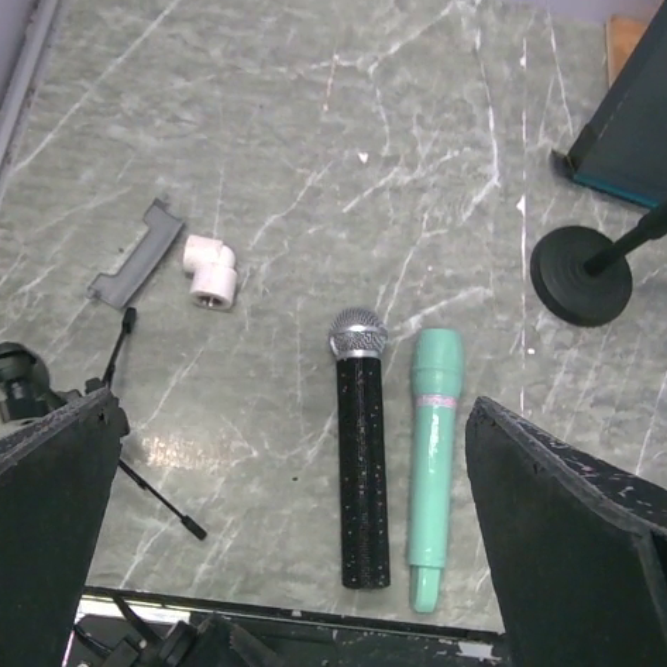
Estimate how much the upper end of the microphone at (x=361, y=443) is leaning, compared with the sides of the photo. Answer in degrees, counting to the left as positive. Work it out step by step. Ends: upper (x=358, y=307); lower (x=364, y=588)
Result: 1
